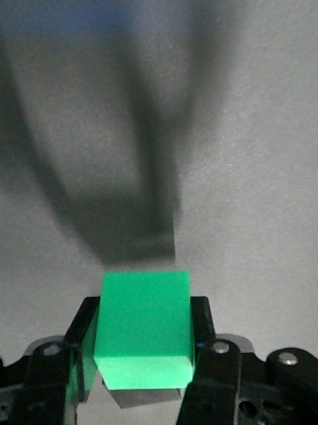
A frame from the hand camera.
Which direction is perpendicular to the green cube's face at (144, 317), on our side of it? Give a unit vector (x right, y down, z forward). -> [-0.09, -0.67, -0.74]
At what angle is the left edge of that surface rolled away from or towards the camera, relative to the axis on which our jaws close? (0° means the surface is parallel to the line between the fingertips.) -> Away by 3°.
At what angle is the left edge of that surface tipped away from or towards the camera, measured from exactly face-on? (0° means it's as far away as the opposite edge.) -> Away by 8°.
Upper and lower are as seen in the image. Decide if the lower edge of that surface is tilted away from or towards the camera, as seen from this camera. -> Towards.
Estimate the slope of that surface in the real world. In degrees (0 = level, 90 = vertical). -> 86°.
